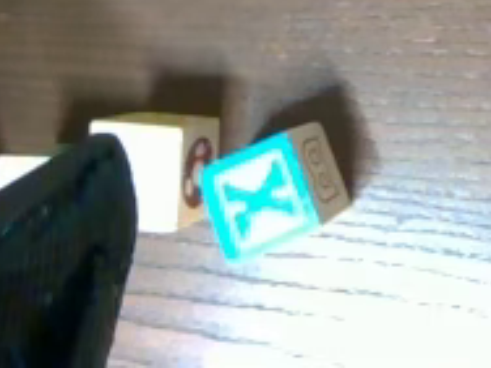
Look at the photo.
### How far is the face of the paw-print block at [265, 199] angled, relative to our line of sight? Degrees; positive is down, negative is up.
17

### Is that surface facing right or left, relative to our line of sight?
Left

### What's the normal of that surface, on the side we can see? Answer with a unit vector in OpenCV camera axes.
[-0.32, 0.26, -0.91]

